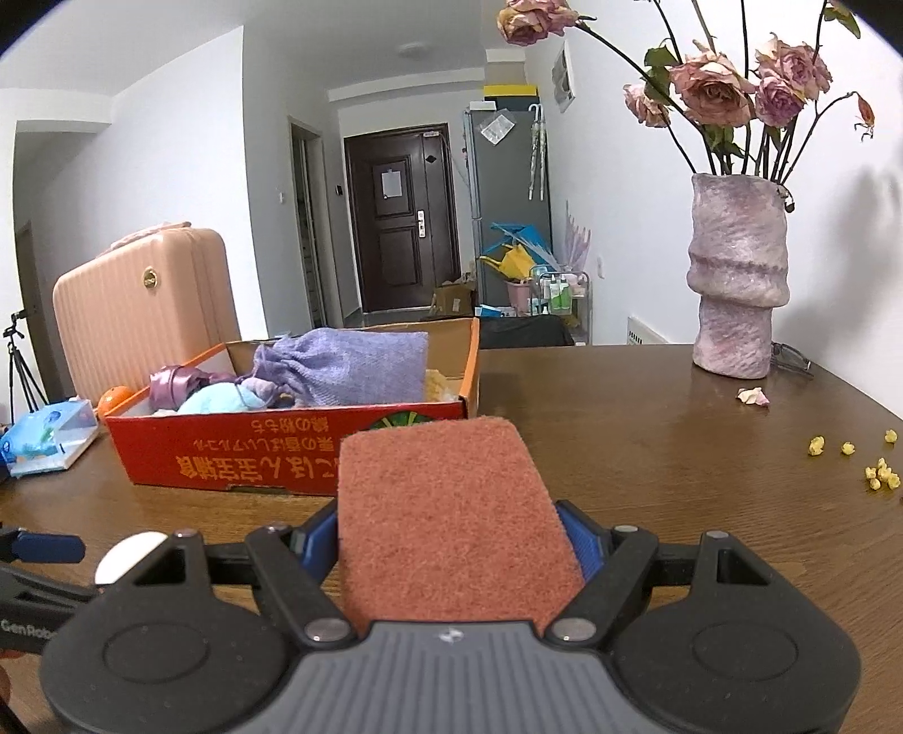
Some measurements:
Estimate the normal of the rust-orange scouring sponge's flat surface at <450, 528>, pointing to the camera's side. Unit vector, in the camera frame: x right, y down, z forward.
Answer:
(0.00, -0.83, -0.55)
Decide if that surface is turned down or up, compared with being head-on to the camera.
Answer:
Up
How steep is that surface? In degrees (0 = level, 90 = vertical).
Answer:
15°
